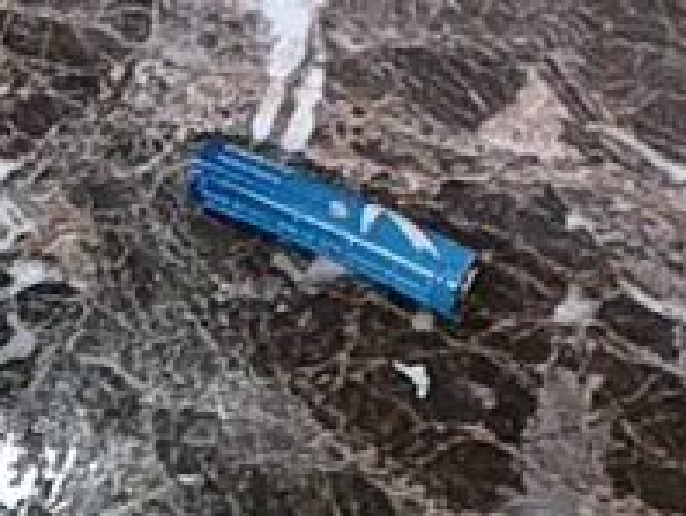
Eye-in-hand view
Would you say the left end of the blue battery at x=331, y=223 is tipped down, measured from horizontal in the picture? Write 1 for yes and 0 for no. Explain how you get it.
Ends: left x=191, y=165; right x=468, y=288
Result: 0

